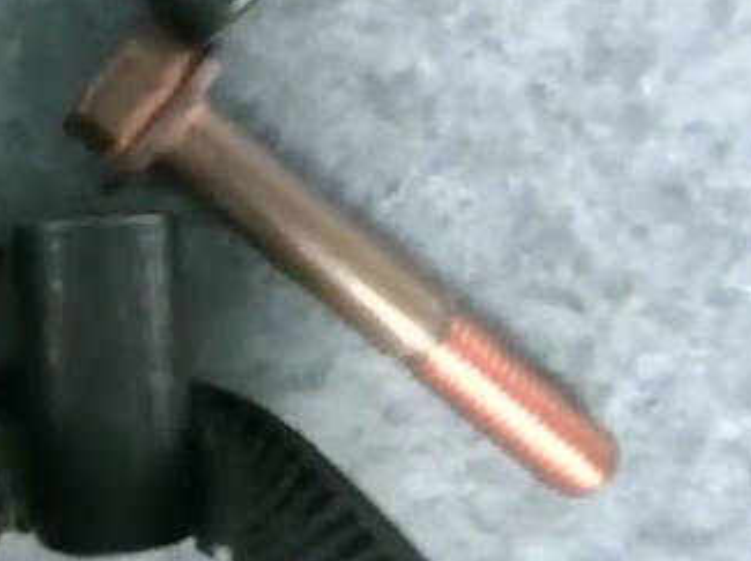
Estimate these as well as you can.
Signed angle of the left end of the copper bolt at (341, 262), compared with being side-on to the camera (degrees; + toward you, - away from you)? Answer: 19
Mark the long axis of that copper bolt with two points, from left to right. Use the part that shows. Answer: (105, 63) and (604, 483)
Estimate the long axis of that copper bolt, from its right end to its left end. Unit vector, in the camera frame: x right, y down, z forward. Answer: [-0.72, -0.61, -0.33]
